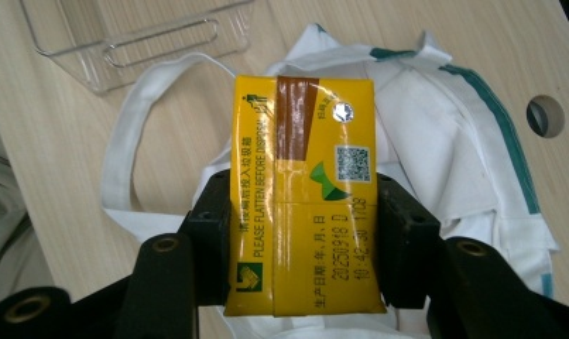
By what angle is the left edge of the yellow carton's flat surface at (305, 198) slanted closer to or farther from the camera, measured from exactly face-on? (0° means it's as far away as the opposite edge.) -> 6° closer.
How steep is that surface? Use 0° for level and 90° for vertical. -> 9°.
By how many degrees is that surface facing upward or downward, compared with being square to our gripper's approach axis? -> 25° up.
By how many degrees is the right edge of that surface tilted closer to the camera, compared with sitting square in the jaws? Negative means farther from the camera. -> 1
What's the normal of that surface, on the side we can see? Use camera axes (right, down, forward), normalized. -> (0.04, -0.13, -0.99)
